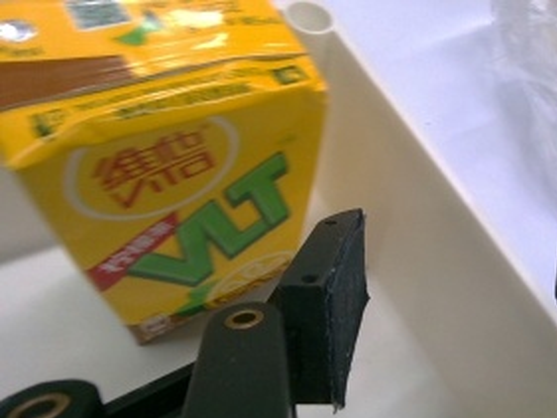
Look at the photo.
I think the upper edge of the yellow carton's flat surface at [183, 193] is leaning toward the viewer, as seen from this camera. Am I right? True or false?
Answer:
true
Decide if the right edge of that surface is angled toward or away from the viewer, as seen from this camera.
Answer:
away
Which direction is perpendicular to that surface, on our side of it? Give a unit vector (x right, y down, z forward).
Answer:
[0.44, 0.75, -0.49]
